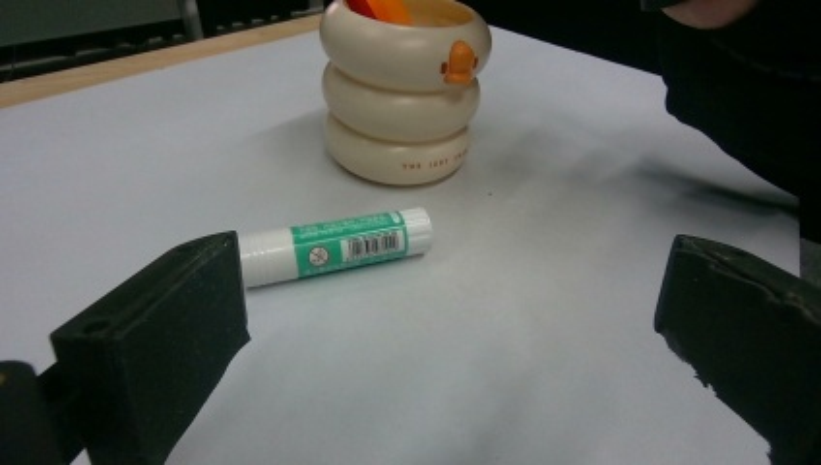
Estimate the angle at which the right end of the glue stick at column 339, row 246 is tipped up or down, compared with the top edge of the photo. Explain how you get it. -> Ends: right column 431, row 229; left column 241, row 264
Result: Up by 11 degrees
